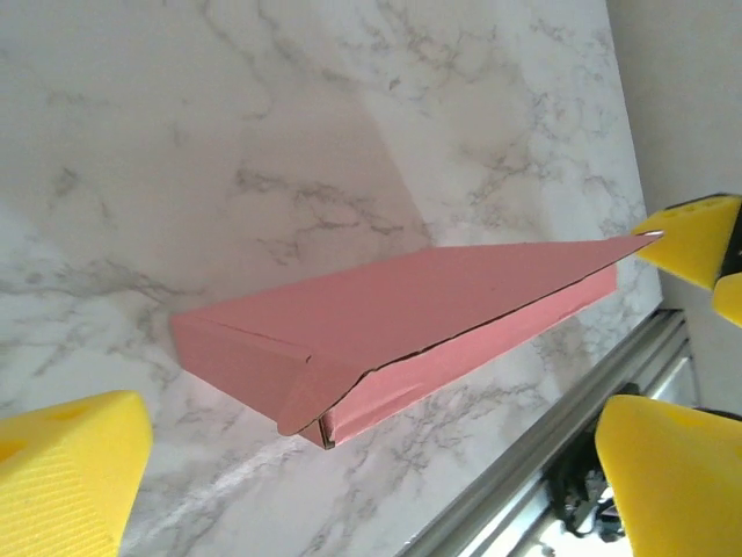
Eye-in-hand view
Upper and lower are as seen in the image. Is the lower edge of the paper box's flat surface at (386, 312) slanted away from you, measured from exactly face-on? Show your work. Normal (right, down, forward): (-0.15, -0.98, -0.15)
Result: no
